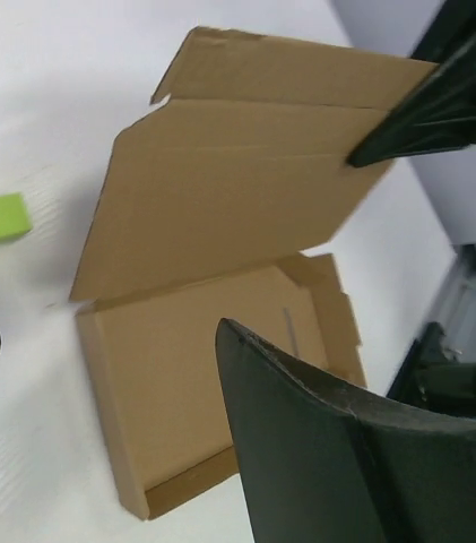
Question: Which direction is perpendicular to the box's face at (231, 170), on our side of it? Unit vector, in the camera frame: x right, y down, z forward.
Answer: (0.58, 0.72, -0.39)

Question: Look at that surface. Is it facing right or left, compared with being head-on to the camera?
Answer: Right.

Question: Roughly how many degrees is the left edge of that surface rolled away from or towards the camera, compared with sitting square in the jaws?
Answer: 28° towards.

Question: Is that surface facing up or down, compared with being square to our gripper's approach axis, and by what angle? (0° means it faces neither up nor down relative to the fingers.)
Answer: 3° down.

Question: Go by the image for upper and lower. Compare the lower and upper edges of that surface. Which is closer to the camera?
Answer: Upper.

